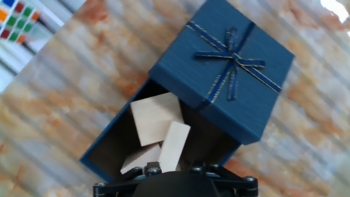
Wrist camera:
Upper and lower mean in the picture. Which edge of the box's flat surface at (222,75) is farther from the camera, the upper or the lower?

upper

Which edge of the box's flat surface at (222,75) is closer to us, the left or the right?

left

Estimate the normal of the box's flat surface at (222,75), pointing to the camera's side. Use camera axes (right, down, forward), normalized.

(0.31, -0.31, -0.90)

